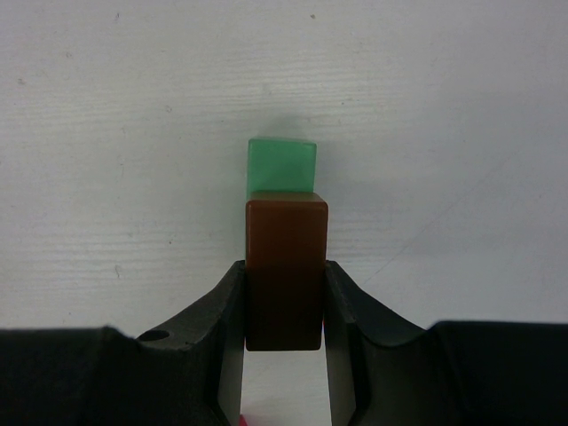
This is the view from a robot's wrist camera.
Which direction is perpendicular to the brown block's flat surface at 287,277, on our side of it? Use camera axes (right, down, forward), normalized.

(0.06, 0.15, -0.99)

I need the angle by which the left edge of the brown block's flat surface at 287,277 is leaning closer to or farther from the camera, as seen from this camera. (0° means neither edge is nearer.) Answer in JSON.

{"direction": "closer", "degrees": 5}

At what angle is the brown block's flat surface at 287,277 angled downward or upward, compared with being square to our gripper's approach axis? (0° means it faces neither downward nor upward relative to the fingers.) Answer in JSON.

{"direction": "up", "degrees": 41}

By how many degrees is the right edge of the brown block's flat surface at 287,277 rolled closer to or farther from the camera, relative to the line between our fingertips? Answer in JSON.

{"direction": "farther", "degrees": 5}

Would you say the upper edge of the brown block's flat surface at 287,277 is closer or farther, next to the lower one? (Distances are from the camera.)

closer

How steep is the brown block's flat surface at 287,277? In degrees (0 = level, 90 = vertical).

5 degrees

